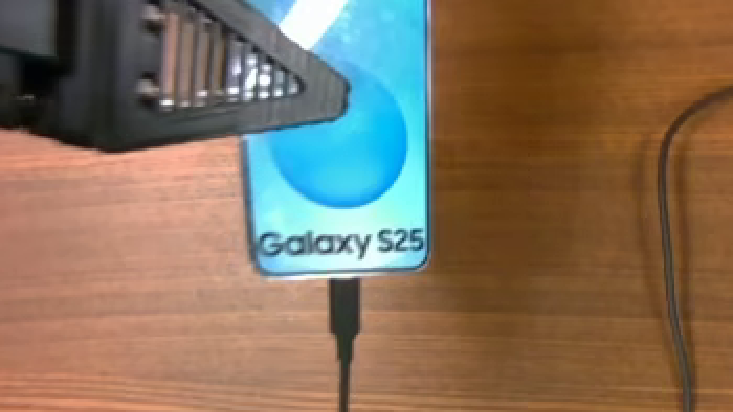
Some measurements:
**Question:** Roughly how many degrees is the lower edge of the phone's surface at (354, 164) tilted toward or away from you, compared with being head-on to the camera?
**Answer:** 3 deg away from me

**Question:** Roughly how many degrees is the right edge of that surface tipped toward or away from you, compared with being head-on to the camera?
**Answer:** 12 deg toward me

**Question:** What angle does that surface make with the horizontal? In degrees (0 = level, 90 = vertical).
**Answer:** 17 deg

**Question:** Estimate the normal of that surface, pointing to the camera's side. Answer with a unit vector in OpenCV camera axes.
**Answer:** x=-0.19, y=0.10, z=-0.98

